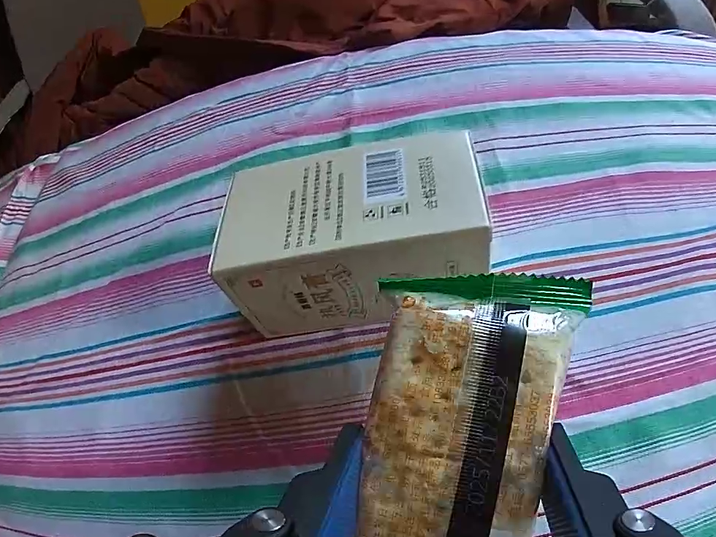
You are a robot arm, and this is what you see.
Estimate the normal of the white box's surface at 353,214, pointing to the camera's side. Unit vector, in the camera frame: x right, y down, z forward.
(-0.23, -0.53, -0.81)
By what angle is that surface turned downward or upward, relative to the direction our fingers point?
41° upward
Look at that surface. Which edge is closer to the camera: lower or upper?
the lower edge
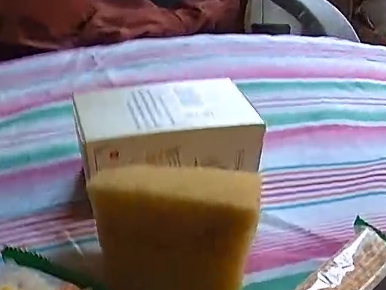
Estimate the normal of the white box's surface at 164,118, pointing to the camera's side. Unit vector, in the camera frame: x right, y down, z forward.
(0.07, -0.79, -0.61)
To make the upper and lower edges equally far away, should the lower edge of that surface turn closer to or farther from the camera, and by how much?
turn it 56° farther from the camera
